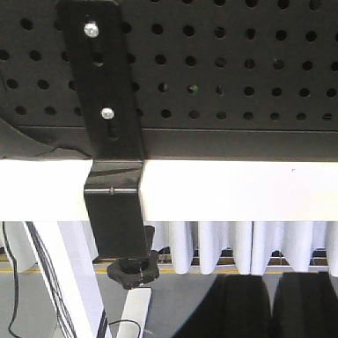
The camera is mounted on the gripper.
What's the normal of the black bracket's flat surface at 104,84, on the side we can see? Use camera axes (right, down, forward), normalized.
x=-0.10, y=0.55, z=-0.83
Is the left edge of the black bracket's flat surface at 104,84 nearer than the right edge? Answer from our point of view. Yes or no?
no
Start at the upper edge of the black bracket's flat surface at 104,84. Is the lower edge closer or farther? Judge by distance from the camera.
farther
